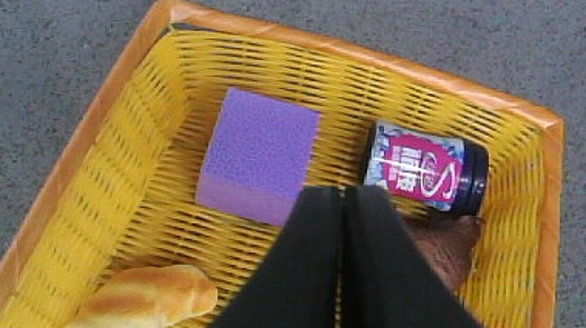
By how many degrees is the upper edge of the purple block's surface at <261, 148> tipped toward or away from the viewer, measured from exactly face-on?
24 deg away

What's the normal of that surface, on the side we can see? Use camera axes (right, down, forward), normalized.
x=0.15, y=-0.39, z=-0.91

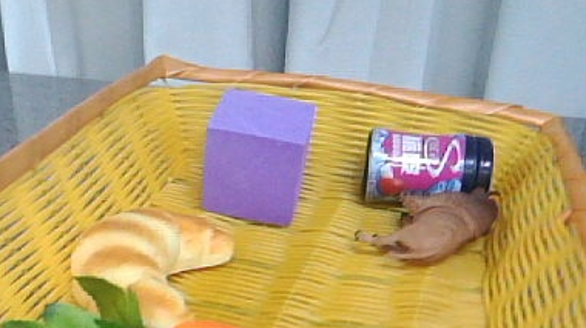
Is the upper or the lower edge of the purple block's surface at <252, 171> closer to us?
Upper

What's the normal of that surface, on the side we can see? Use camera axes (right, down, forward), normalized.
x=-0.10, y=0.45, z=-0.89

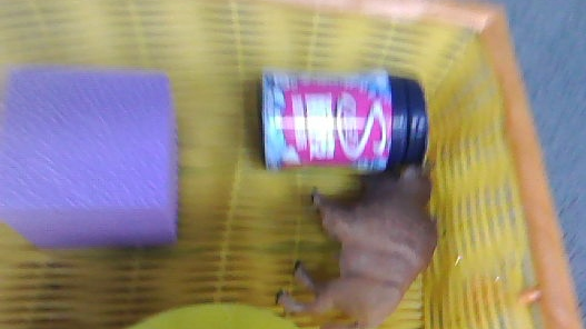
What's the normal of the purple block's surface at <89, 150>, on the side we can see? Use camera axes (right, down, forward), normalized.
x=0.12, y=-0.45, z=-0.89

